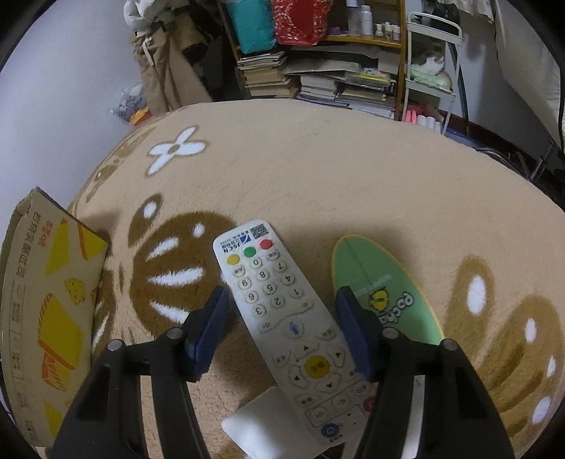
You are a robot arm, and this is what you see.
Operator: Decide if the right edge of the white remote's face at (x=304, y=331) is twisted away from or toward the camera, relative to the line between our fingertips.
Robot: Toward
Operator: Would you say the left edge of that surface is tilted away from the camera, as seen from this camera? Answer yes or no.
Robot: Yes
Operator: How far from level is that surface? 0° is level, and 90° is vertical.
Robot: 8 degrees
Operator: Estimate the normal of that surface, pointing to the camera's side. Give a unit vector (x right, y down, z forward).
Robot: [-0.29, -0.46, -0.84]
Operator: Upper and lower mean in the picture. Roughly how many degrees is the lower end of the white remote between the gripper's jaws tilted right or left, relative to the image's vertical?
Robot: 30 degrees right
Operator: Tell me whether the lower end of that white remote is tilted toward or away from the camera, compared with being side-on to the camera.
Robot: Toward
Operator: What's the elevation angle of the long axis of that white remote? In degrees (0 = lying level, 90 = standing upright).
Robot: 2 degrees
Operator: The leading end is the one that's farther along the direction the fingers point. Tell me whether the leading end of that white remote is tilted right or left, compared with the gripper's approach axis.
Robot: Left
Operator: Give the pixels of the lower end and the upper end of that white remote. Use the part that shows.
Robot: (x=358, y=433) and (x=237, y=226)
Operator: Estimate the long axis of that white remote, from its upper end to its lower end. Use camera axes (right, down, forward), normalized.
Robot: [0.47, 0.70, -0.54]
